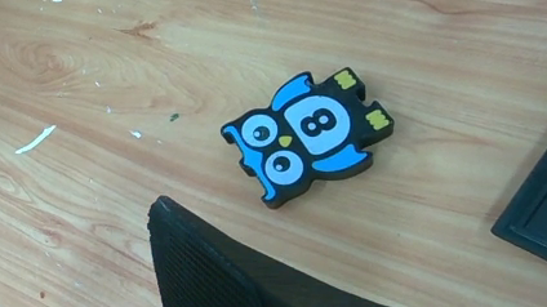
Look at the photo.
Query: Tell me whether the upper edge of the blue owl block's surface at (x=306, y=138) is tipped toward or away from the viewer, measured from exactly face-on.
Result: away
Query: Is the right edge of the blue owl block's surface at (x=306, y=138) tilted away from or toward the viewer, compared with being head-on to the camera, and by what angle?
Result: toward by 5°
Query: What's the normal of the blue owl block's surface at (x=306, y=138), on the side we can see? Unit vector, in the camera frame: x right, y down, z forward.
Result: (-0.13, -0.26, -0.96)
